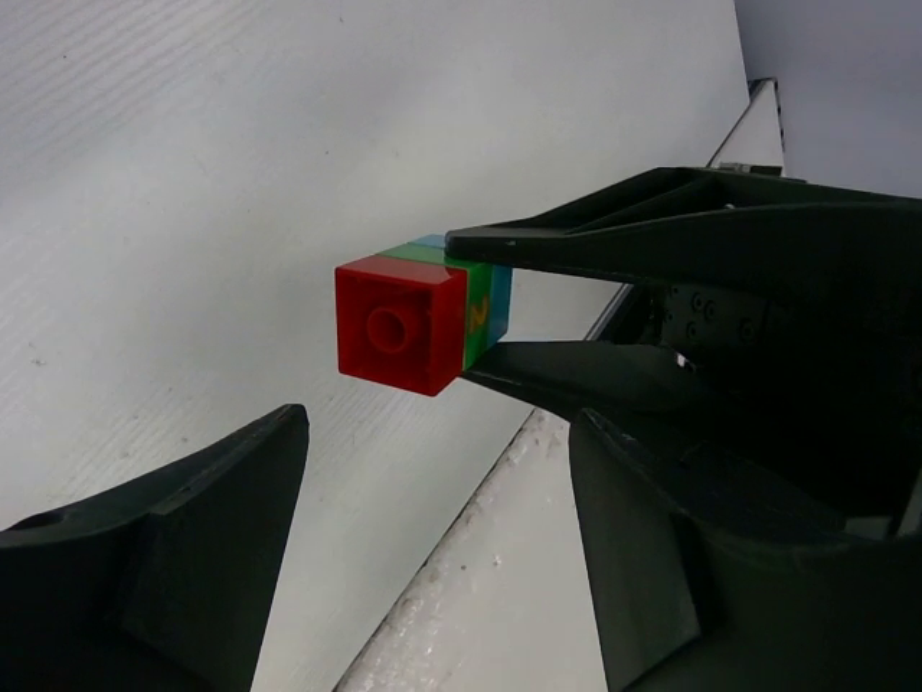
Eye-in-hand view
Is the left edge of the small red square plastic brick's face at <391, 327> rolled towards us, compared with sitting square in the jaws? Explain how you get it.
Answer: Normal (right, down, forward): (-0.40, 0.29, -0.87)
Line between the fingertips: (1.00, 0.00, 0.01)
Result: No.
